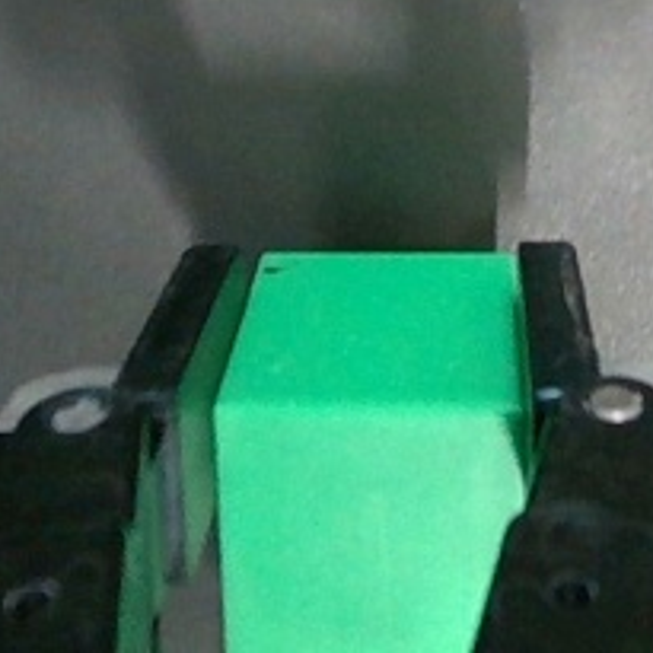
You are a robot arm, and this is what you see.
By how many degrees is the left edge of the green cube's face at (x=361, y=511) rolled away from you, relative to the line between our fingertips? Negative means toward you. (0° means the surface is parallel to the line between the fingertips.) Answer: 2
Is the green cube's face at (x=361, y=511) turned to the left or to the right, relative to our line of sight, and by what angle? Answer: Left by 7 degrees.
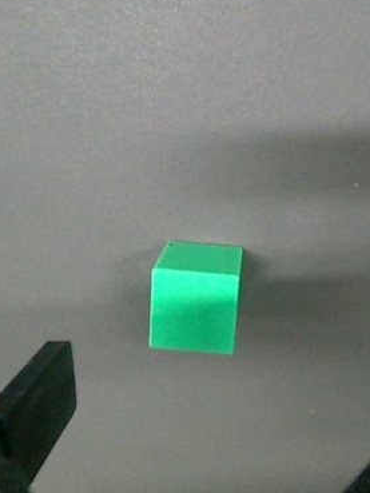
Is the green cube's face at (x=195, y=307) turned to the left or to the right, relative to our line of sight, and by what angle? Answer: Left by 10 degrees.
